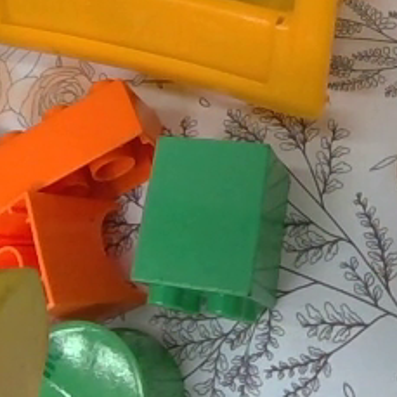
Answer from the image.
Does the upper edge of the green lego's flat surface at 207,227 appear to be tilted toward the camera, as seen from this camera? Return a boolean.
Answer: False
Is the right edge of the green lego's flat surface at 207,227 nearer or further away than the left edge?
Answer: Nearer
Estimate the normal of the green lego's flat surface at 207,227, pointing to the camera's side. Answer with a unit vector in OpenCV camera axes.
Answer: [-0.27, -0.24, -0.93]
